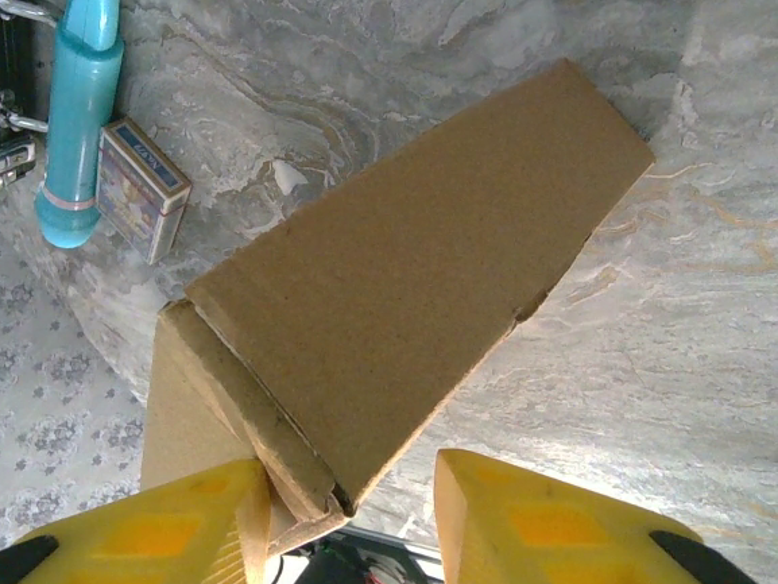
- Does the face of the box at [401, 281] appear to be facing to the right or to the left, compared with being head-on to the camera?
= right
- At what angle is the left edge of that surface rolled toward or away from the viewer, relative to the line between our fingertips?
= toward by 25 degrees
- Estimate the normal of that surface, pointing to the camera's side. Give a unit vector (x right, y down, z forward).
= (0.47, -0.36, -0.80)
